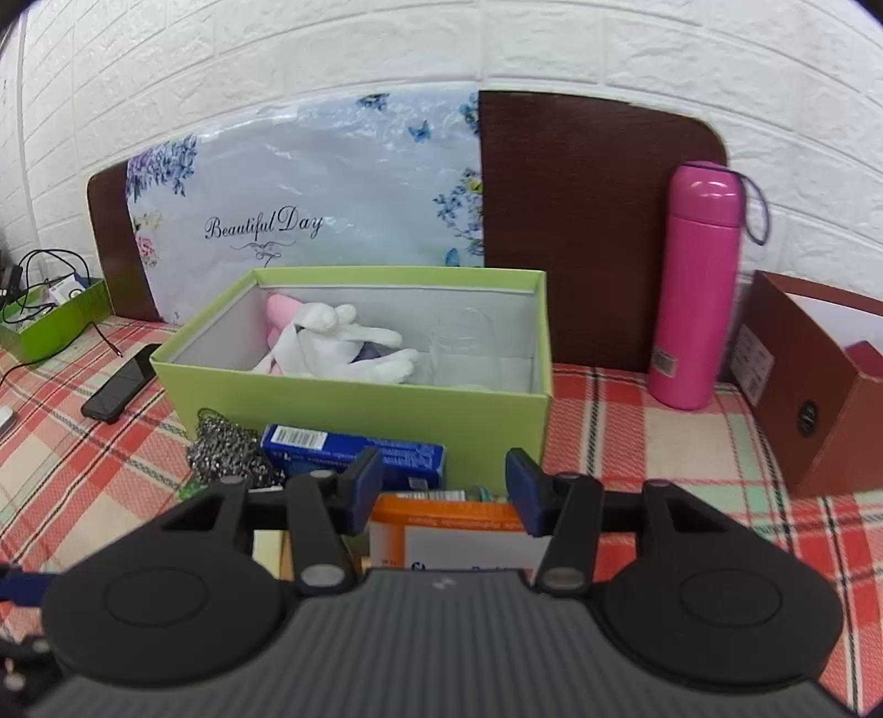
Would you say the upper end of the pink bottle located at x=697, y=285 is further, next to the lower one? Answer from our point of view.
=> No.
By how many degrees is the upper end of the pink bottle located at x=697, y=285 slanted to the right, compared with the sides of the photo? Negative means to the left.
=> 7
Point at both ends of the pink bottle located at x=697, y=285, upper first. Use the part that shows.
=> x=705, y=161 and x=675, y=407
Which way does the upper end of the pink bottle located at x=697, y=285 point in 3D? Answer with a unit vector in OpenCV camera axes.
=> [-0.07, -0.90, -0.44]
